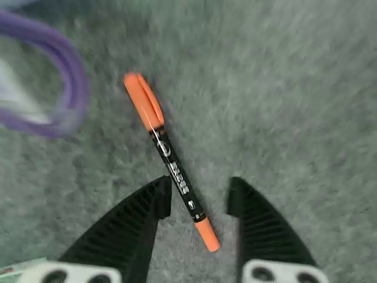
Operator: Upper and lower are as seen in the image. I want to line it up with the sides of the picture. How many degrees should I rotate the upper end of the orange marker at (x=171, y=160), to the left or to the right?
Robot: Turn it 25 degrees right
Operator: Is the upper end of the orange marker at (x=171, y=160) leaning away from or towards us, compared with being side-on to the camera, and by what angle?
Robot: 6 degrees towards
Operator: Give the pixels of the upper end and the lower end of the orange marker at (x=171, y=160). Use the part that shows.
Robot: (x=130, y=72) and (x=214, y=251)
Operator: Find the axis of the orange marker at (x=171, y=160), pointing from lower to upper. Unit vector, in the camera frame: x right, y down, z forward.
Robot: x=-0.42, y=-0.90, z=-0.06
